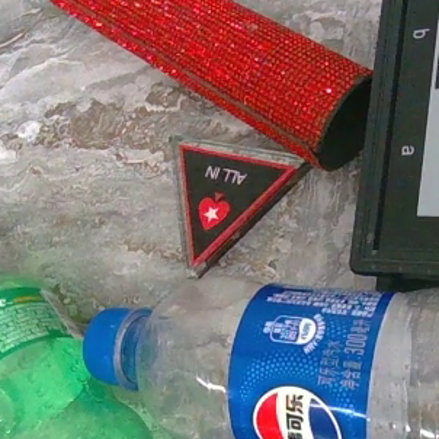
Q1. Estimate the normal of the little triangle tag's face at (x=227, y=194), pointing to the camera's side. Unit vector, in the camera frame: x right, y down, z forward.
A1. x=-0.46, y=-0.29, z=-0.84

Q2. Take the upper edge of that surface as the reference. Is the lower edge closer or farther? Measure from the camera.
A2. Closer

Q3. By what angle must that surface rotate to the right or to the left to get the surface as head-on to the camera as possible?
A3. Turn it right by 29°

